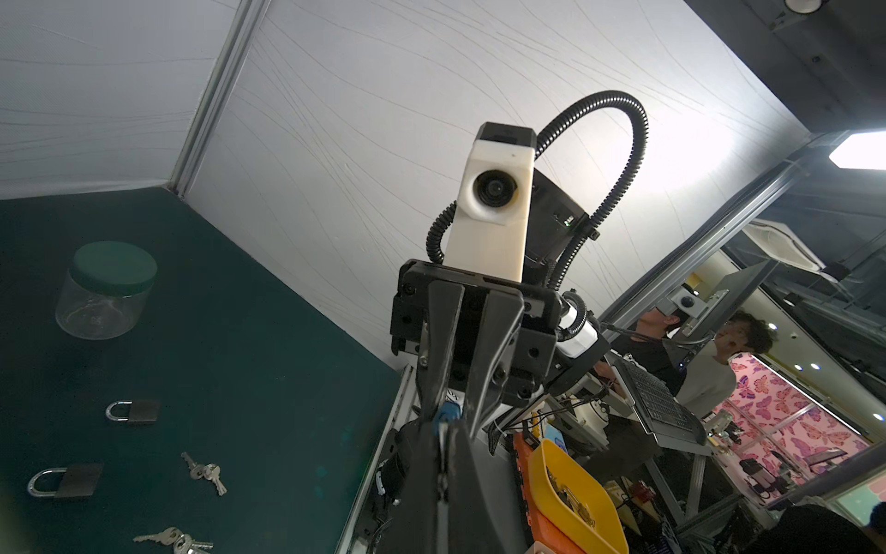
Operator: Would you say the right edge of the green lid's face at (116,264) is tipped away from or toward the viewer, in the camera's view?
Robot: away
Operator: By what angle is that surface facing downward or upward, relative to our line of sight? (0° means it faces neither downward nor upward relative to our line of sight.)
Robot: 45 deg up
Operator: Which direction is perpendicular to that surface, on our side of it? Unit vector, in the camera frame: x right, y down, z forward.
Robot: x=0.64, y=-0.68, z=-0.35
